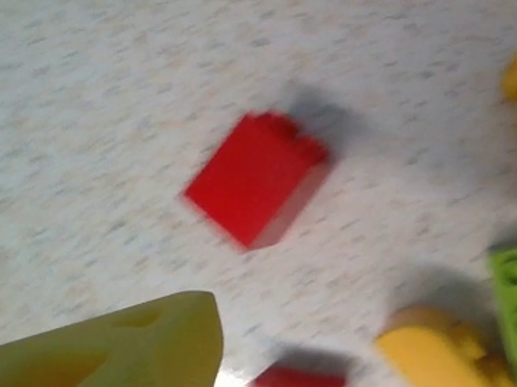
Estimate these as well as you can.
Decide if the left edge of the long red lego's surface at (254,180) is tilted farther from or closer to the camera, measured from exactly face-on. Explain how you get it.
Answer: Normal (right, down, forward): (-0.37, -0.01, -0.93)
Result: farther
